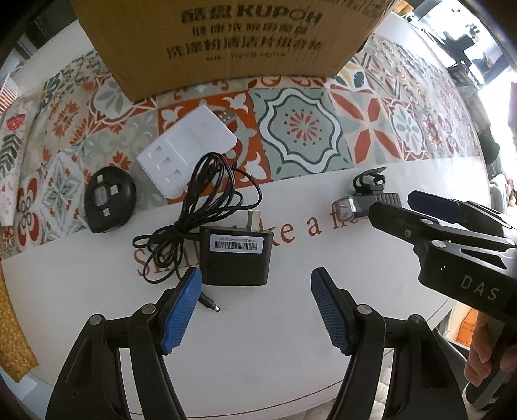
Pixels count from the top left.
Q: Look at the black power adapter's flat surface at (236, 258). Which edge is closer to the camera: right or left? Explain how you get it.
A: Normal (right, down, forward): [0.24, 0.09, -0.97]
Result: Left.
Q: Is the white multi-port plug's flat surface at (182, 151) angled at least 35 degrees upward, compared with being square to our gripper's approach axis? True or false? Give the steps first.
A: Normal (right, down, forward): [0.16, -0.04, -0.99]
Fingers: [-0.02, -0.22, 0.98]
Result: False.
